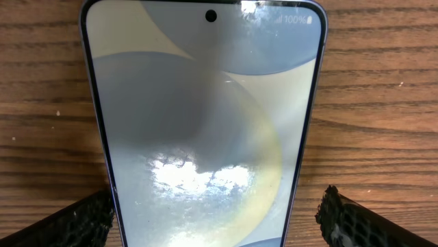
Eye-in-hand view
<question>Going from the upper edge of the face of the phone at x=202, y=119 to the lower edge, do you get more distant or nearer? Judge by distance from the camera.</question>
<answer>More distant</answer>
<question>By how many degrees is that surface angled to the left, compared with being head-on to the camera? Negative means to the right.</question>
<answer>-2</answer>
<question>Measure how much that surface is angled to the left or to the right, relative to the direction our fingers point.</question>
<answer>Right by 6°</answer>
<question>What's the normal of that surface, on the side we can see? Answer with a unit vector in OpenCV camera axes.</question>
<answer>(0.09, 0.36, -0.93)</answer>
